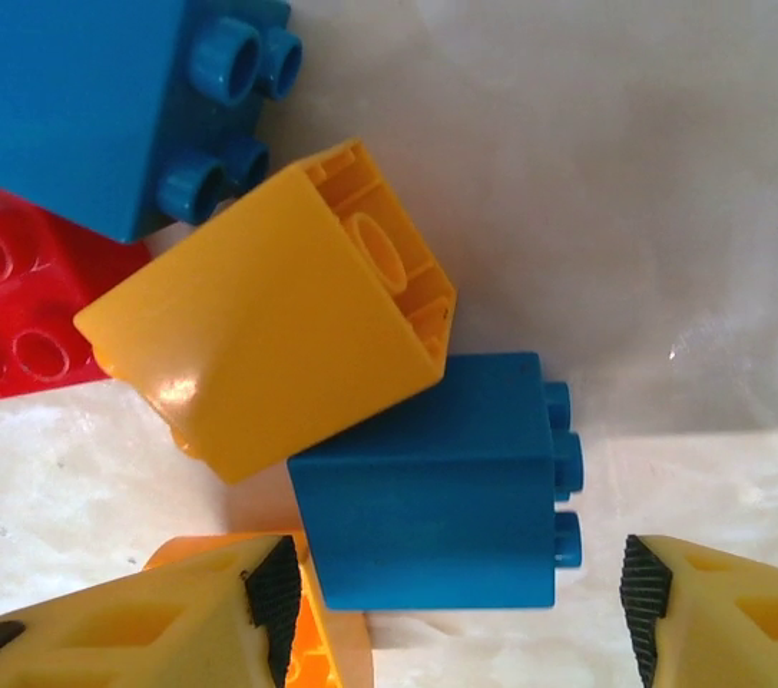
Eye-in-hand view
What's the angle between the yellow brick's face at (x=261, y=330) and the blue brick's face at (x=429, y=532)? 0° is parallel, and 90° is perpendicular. 3 degrees.
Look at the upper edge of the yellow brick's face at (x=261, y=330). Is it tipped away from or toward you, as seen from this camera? Toward.
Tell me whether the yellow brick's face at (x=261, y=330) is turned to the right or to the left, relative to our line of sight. Left.
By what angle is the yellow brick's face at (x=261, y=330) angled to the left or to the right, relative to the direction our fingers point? Left by 2 degrees.
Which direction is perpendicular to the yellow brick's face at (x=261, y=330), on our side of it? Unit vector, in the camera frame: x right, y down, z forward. [-0.14, 0.41, -0.90]
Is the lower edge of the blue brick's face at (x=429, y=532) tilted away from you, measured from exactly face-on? Yes.
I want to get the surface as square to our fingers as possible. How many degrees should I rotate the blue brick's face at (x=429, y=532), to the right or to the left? Turn it right by 2 degrees.
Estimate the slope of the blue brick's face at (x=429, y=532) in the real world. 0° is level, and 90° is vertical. 2 degrees.
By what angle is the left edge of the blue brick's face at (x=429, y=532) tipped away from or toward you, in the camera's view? Away by 6 degrees.
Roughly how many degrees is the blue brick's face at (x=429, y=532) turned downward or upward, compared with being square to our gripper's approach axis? Down by 1 degree.
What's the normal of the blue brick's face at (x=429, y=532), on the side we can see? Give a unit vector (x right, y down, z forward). [-0.14, 0.45, -0.88]
